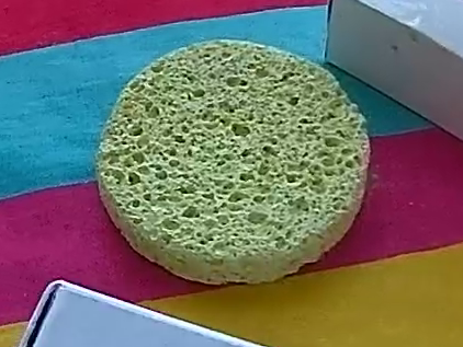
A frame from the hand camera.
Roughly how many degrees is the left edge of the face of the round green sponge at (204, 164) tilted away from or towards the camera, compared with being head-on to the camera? 3° away
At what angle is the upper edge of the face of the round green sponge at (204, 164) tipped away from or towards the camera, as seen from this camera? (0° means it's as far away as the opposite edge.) 35° away
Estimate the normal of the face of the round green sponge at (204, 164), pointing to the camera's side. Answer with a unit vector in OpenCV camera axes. x=0.00, y=-0.56, z=-0.83
